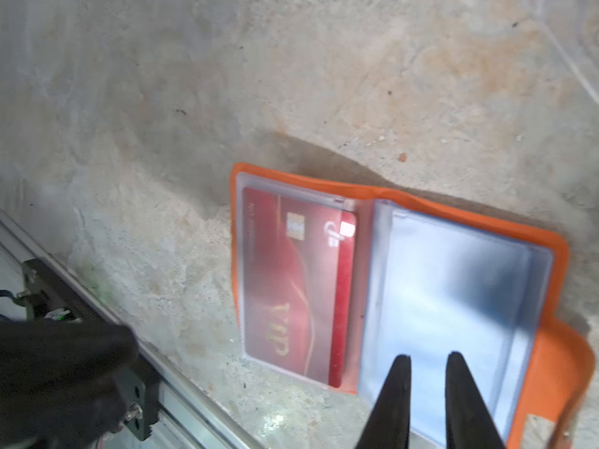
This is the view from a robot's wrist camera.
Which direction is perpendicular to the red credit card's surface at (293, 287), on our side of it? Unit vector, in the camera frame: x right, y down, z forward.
[-0.58, 0.31, -0.75]
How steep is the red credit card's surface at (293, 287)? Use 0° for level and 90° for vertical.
9°.
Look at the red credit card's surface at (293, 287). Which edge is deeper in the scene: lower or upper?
Lower.
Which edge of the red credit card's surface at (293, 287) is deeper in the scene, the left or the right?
Left.
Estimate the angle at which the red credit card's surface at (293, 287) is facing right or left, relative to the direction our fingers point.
Left by 16°.
